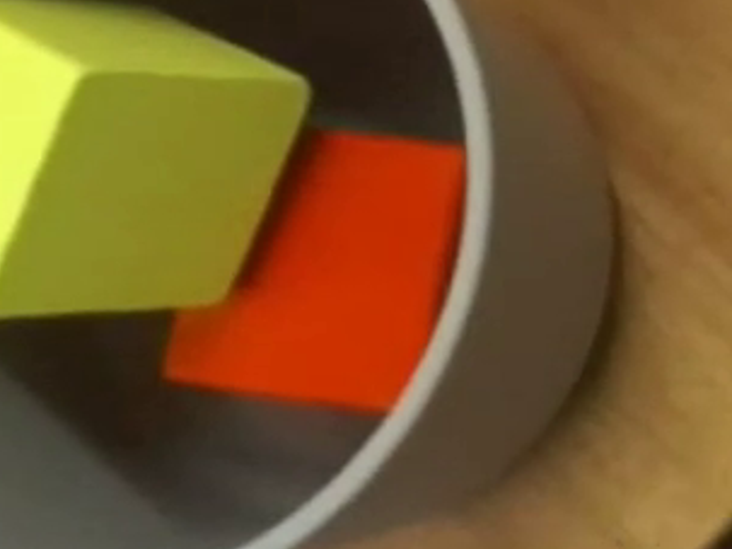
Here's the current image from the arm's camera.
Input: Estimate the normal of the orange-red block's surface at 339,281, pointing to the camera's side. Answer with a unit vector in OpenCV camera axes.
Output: x=-0.42, y=-0.11, z=-0.90
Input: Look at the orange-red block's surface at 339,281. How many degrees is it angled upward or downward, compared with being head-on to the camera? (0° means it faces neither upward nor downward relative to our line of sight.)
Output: up by 7°
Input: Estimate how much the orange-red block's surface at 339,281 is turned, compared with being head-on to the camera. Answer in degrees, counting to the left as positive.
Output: 26
